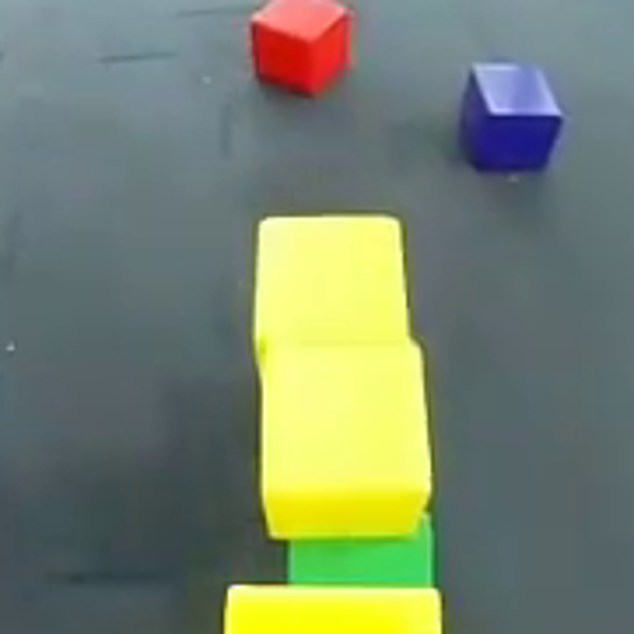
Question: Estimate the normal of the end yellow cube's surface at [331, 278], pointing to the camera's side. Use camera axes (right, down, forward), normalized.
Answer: x=-0.01, y=-0.51, z=-0.86

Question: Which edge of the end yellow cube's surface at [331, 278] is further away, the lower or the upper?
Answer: the upper edge

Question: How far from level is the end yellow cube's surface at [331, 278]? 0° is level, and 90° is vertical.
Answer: 1°

